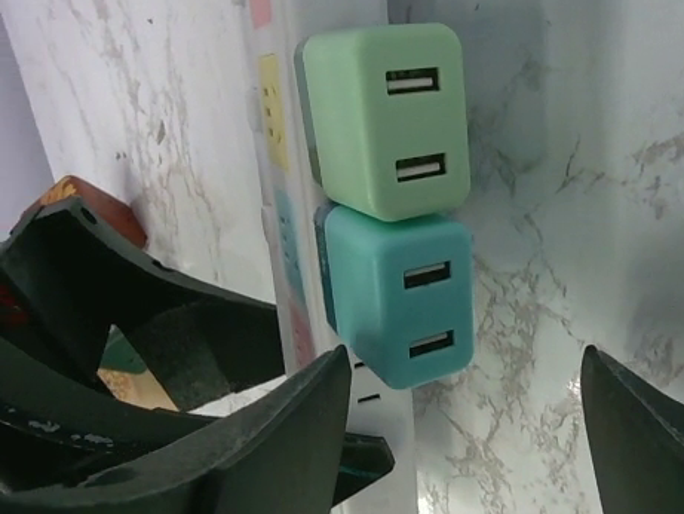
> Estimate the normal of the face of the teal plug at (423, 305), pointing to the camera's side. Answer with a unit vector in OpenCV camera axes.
x=0.24, y=0.29, z=-0.93
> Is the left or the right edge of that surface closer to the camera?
the left edge
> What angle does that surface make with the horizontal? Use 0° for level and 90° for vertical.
71°
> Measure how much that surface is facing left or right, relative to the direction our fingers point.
right by 28°
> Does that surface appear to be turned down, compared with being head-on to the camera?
yes
